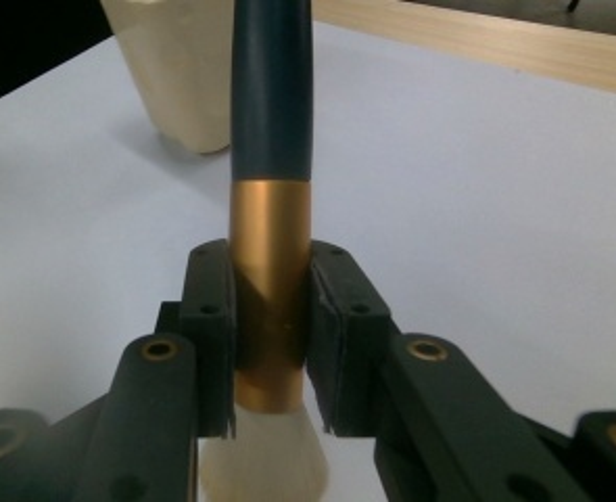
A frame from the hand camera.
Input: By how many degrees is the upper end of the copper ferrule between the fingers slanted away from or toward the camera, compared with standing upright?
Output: Away from the camera by 24°.
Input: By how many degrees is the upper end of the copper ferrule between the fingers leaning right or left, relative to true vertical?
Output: Right by 15°.
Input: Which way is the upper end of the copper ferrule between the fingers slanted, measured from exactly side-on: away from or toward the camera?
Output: Toward the camera.
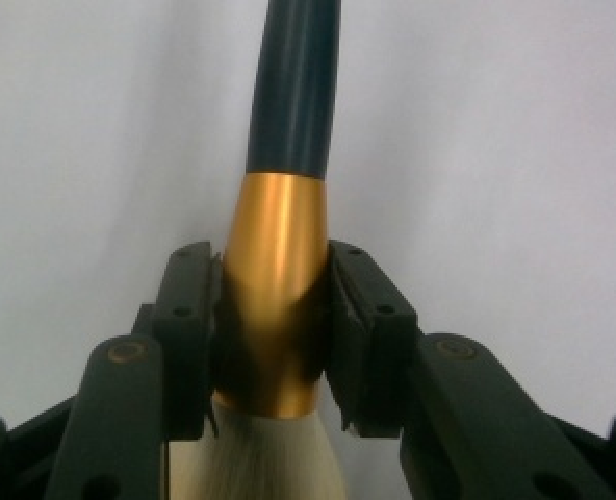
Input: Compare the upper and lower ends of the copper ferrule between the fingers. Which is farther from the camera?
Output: The lower end.
